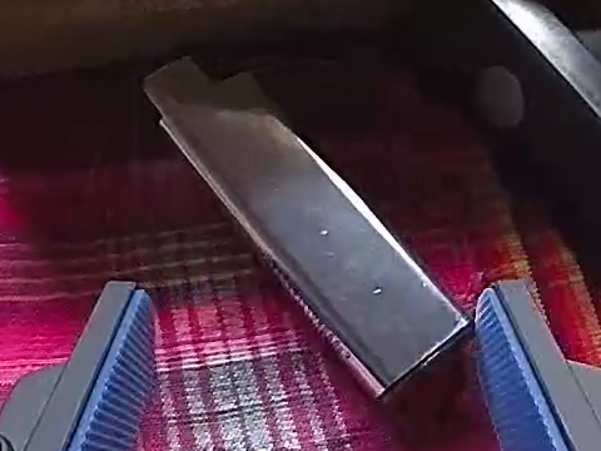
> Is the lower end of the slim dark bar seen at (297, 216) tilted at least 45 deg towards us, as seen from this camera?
Nope.
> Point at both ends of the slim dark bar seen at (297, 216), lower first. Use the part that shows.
(428, 369) and (168, 60)
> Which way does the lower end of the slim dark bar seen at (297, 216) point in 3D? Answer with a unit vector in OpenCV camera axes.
[0.60, 0.72, -0.35]
